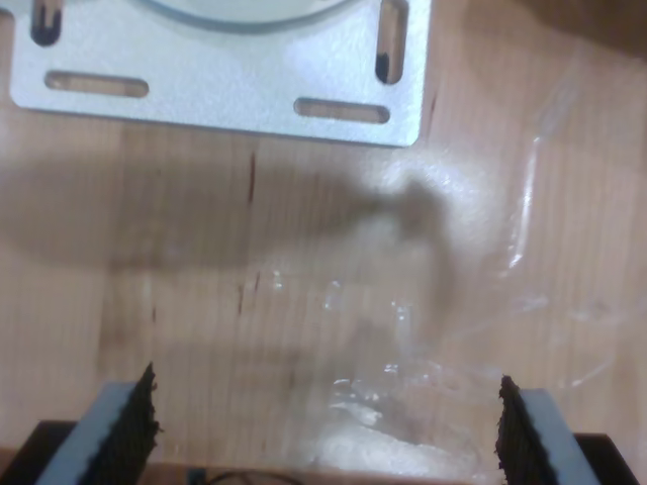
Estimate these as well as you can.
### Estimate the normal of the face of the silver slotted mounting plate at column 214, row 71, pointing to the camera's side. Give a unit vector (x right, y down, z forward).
[0.09, 0.09, -0.99]

